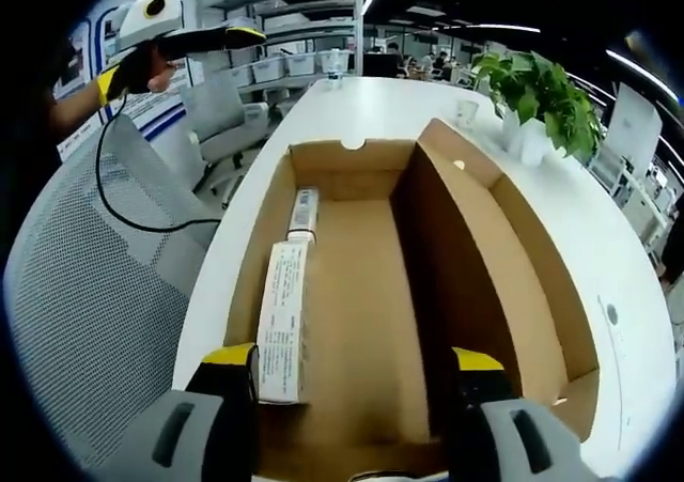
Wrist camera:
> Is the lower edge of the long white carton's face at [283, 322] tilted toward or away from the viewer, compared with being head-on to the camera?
Toward the viewer
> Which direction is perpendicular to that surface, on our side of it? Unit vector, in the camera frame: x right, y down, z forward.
x=-0.01, y=-0.66, z=-0.75
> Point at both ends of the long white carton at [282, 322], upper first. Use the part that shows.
[289, 239] and [280, 404]
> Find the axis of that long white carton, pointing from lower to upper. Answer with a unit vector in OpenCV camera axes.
x=-0.05, y=-0.75, z=0.65
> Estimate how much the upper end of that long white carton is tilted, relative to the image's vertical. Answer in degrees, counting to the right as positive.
3
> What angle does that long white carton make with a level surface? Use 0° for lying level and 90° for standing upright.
1 deg
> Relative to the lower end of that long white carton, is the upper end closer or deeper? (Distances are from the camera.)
Deeper
